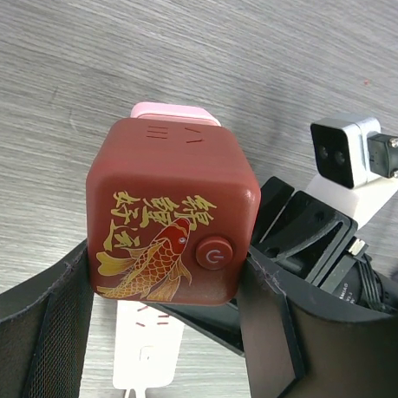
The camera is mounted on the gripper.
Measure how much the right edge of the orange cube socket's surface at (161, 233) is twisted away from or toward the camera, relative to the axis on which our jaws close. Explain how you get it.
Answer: Normal (right, down, forward): [0.07, 0.40, -0.91]
Line between the fingertips: [1.00, 0.00, 0.08]
Result: 0 deg
